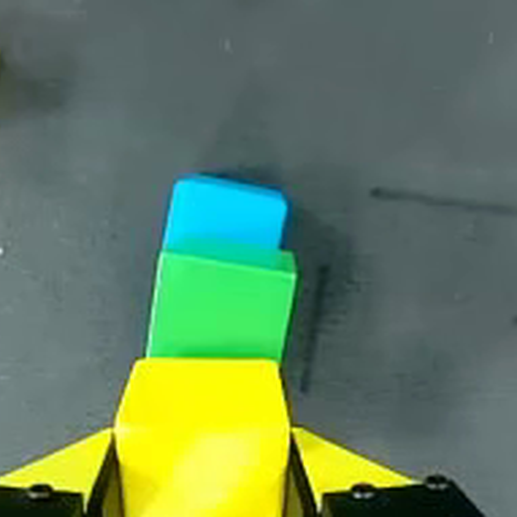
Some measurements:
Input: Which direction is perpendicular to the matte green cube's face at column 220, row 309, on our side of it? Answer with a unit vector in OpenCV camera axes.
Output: x=-0.05, y=0.19, z=-0.98
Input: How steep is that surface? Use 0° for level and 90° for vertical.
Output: 1 degree
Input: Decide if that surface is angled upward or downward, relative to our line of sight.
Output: downward
